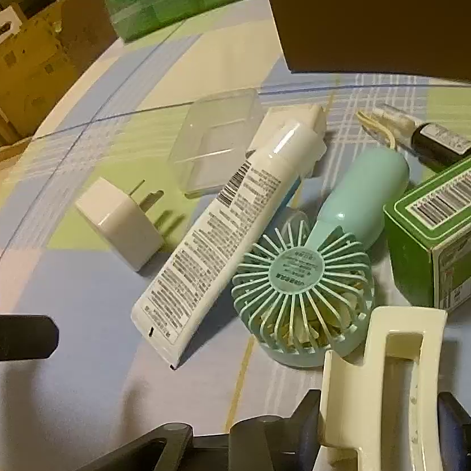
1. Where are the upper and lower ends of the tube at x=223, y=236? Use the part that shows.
x=309, y=127 and x=147, y=351
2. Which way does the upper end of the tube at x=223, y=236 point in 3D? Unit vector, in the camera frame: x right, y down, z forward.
(0.59, -0.79, -0.15)
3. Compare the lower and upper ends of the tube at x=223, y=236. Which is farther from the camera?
Lower.
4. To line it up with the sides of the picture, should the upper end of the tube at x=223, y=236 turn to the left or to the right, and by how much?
Turn it 36° left.
